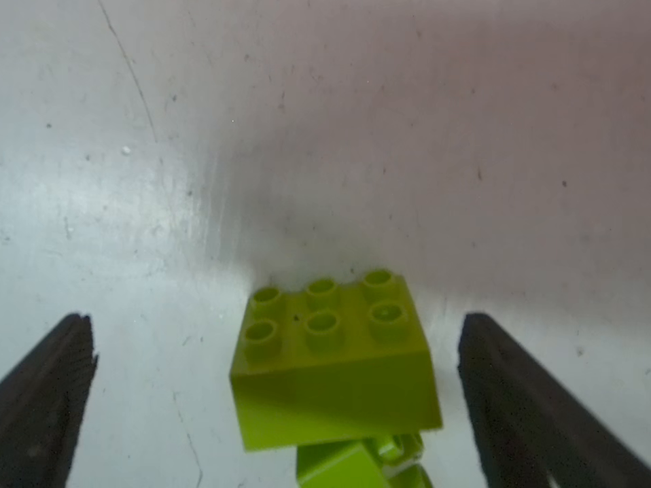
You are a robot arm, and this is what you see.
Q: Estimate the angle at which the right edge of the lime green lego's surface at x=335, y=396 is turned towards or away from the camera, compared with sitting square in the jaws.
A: towards by 6 degrees
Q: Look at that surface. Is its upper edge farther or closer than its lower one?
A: closer
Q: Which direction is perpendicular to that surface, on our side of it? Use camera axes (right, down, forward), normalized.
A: [0.02, 0.43, -0.90]
